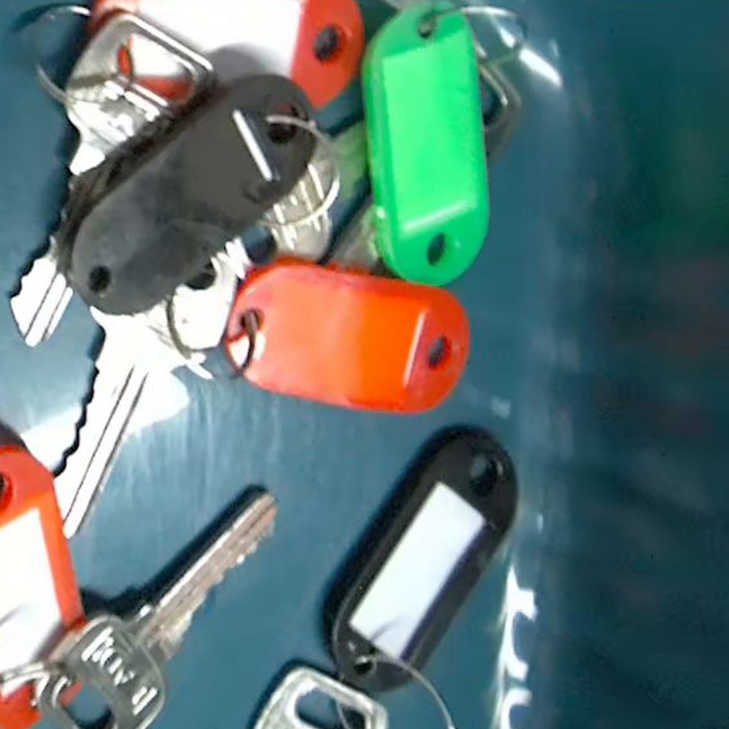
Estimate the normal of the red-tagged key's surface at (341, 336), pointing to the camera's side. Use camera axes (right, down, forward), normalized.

x=0.58, y=0.32, z=-0.74

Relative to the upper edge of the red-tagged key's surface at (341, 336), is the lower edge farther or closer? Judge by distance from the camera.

farther

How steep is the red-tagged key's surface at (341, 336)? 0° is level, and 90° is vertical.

4°

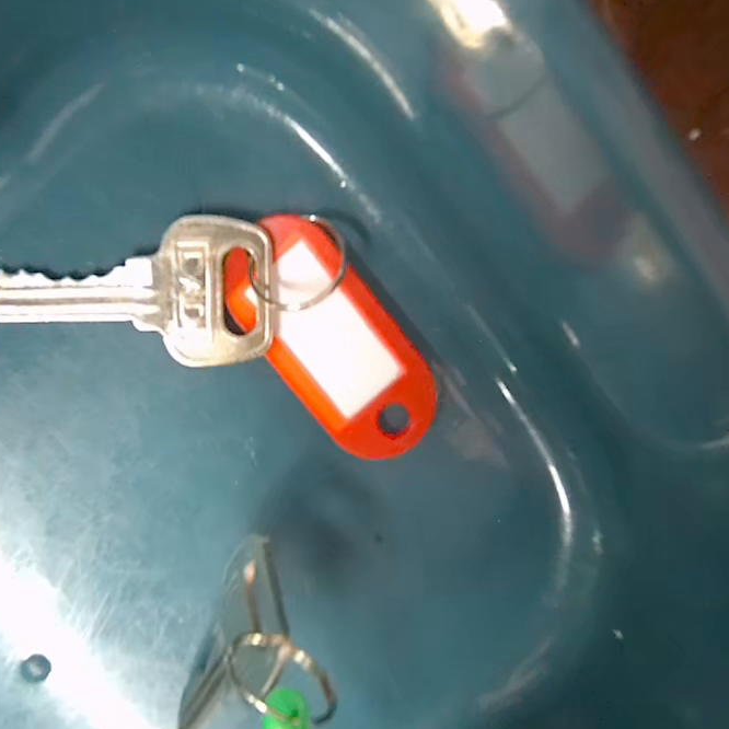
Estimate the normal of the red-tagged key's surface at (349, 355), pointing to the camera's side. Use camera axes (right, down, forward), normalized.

x=0.12, y=0.16, z=-0.98

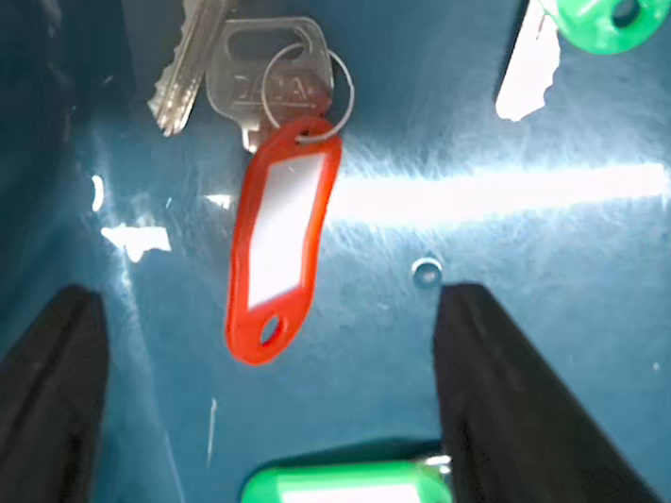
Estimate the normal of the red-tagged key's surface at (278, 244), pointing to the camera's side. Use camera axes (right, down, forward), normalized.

x=0.45, y=0.54, z=-0.71

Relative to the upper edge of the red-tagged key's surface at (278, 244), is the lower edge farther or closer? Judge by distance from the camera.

farther

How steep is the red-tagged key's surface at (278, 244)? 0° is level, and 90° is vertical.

27°

